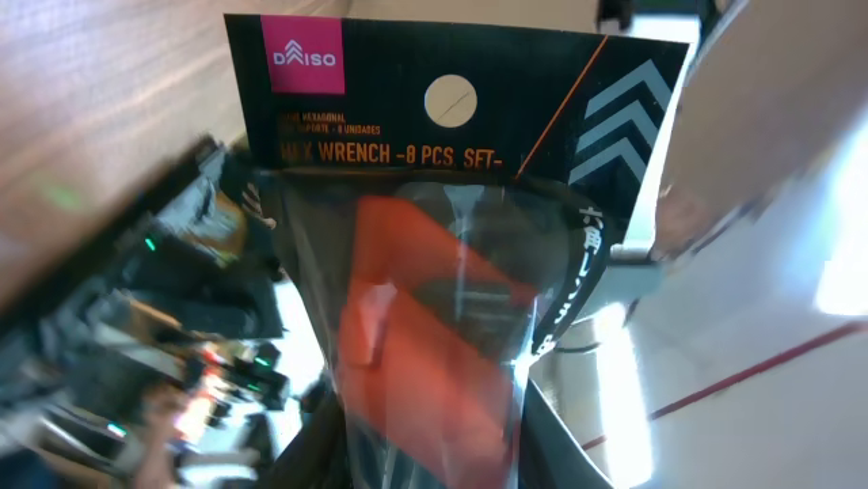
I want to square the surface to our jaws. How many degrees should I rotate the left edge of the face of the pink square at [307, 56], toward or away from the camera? turn it 4 degrees away from the camera
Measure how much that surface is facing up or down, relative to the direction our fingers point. 1 degree down
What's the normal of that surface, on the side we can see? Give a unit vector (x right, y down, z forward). x=0.06, y=0.46, z=-0.89
